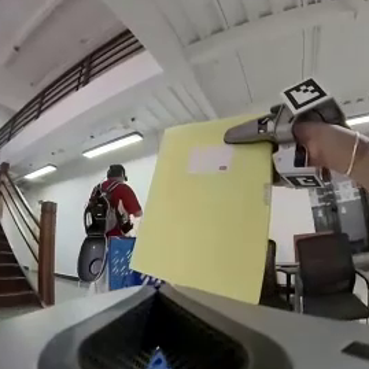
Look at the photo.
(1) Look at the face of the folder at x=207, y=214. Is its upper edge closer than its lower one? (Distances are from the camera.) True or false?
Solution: false
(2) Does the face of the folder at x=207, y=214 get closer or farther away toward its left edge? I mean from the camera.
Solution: farther away
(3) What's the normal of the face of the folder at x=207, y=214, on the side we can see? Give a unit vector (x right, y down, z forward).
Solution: (-0.44, -0.38, -0.81)
